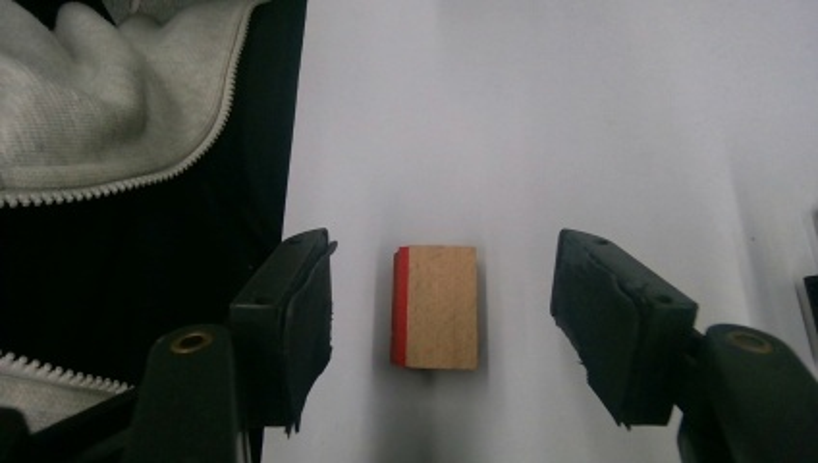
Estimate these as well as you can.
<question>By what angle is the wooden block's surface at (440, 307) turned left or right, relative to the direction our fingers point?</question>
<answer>left by 4 degrees</answer>
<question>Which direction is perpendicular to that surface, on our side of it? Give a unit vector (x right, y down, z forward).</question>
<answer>[-0.06, -0.25, -0.97]</answer>
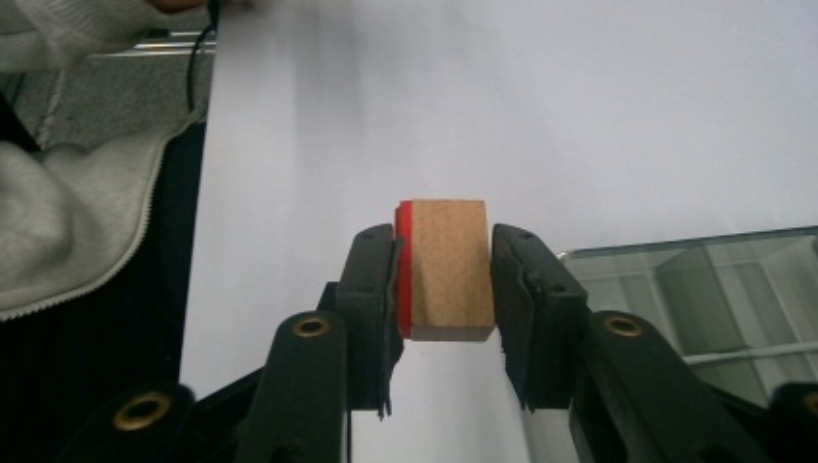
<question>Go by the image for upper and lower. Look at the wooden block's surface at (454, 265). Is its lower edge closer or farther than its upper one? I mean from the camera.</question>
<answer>closer</answer>
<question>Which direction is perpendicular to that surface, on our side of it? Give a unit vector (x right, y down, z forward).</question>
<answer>[0.08, -0.46, -0.88]</answer>
